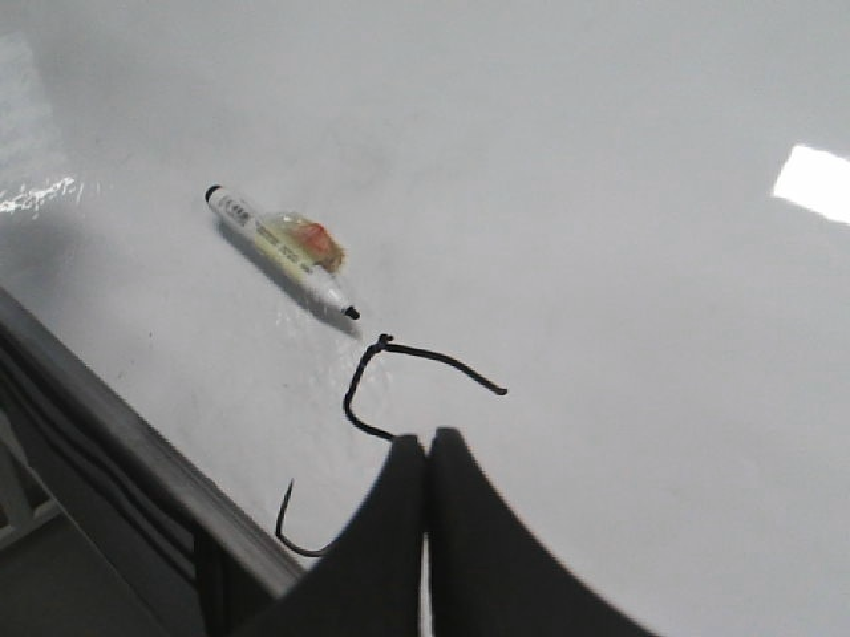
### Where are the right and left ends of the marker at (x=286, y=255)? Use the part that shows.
(x=358, y=317) and (x=208, y=189)

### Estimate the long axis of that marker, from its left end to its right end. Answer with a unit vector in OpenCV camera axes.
[0.70, 0.57, -0.42]

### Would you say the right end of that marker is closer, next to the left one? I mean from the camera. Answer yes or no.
yes

